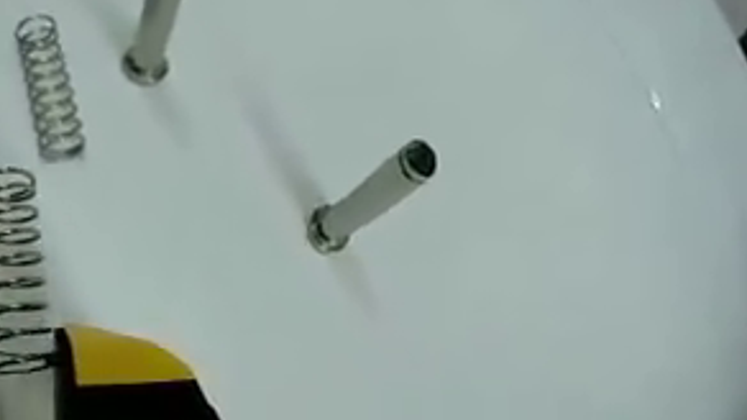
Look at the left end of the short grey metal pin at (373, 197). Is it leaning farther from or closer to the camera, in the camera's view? Farther.
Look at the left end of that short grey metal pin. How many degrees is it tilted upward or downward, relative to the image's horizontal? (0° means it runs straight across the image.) 36° down.
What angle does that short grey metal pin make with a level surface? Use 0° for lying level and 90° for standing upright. 88°.
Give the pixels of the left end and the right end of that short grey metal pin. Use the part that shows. (310, 240) and (434, 150)
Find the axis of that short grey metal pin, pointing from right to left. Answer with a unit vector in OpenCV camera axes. [-0.55, 0.34, 0.76]
